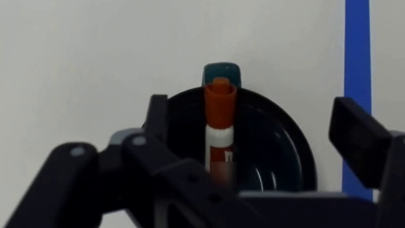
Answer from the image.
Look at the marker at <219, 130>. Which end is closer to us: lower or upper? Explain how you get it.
Ends: lower <218, 185>; upper <220, 77>
Axis, upper to lower (right, down, forward): x=0.00, y=0.90, z=0.43
Result: the upper end

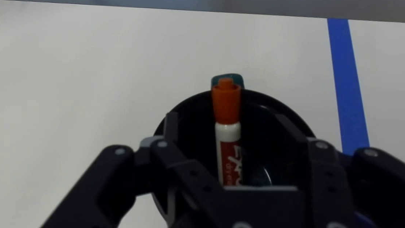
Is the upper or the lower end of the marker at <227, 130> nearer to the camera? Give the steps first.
Ends: upper <224, 77>; lower <230, 186>
Axis, lower to upper (right, down, forward): x=-0.07, y=-0.94, z=-0.32
Result: the upper end

